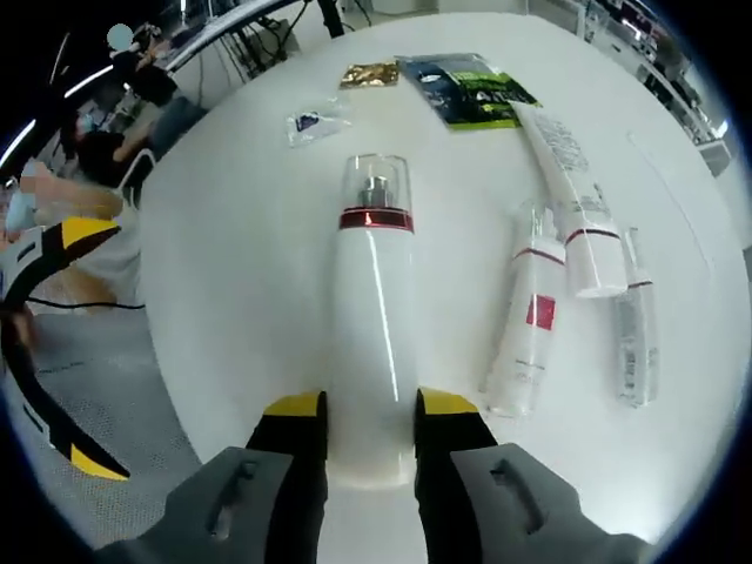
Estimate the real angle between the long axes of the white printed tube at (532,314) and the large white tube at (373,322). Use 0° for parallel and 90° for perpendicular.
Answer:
17°
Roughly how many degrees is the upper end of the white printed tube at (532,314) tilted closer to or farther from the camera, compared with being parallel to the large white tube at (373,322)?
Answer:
Farther by 8°
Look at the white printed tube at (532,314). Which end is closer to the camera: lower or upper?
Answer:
Lower
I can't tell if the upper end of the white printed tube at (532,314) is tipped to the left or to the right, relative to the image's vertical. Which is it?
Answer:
Right
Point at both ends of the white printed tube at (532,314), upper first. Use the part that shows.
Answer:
(540,209) and (505,416)
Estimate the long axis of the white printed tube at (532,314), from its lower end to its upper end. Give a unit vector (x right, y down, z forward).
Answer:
x=0.30, y=-0.93, z=0.22
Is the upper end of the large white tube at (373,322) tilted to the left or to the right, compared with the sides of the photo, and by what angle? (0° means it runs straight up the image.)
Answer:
Right by 1°
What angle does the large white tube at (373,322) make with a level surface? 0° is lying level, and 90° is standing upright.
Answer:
1°
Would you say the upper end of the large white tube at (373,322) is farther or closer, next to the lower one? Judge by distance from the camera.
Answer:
Farther
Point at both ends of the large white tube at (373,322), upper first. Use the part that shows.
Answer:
(377,155) and (369,488)
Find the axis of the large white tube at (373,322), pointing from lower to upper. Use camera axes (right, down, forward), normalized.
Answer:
x=0.02, y=-0.96, z=0.27
